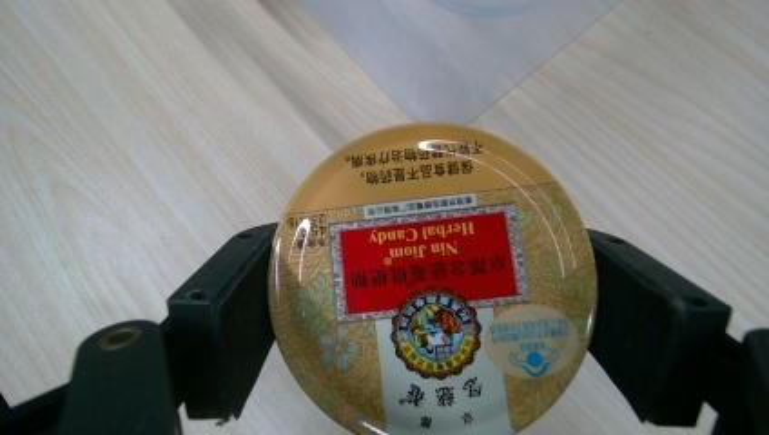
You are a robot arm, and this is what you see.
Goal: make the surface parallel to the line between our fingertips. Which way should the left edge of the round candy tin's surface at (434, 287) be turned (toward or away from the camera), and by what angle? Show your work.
Normal (right, down, forward): [-0.03, -0.13, -0.99]
Line between the fingertips: [1.00, 0.01, 0.01]
Result: turn it 2 degrees toward the camera
